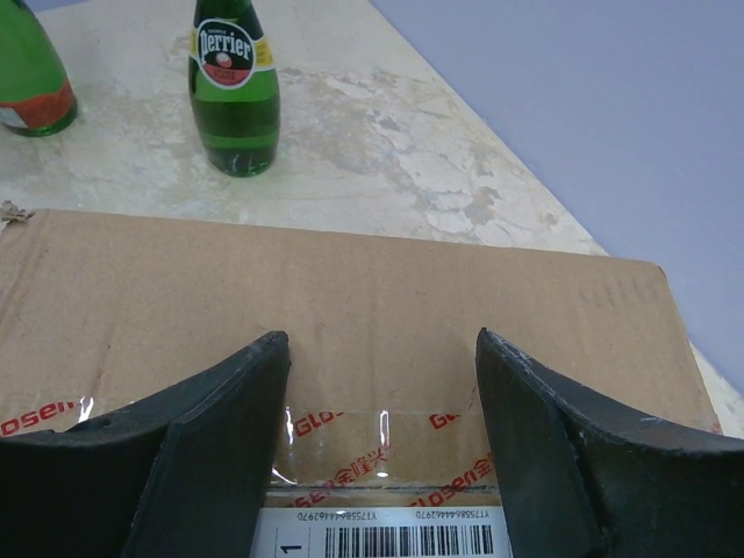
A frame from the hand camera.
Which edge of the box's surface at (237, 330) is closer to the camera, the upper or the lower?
lower
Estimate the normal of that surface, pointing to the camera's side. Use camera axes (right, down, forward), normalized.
(0.11, -0.48, -0.87)
